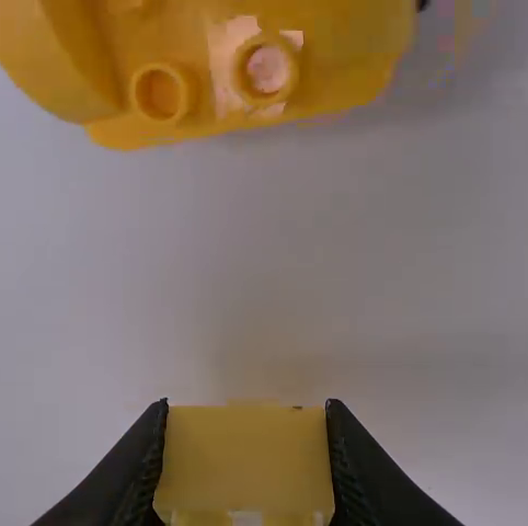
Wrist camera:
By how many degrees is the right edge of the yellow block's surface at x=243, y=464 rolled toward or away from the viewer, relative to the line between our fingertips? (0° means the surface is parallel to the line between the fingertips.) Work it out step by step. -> Normal (right, down, forward): [-0.03, -0.61, -0.79]
Line between the fingertips: [1.00, -0.01, 0.03]
Result: 3° toward.
